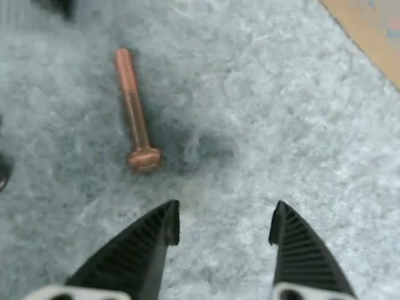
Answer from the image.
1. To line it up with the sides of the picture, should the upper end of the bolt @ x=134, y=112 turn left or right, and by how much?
turn it right by 13°
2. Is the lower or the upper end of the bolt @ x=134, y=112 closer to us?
the lower end
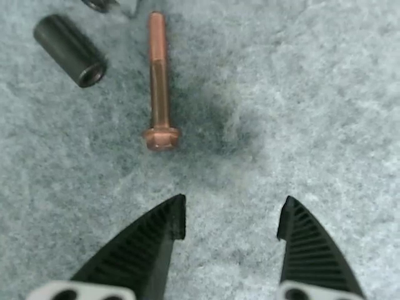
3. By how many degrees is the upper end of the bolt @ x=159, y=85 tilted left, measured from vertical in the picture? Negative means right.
2
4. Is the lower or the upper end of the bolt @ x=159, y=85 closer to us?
the lower end
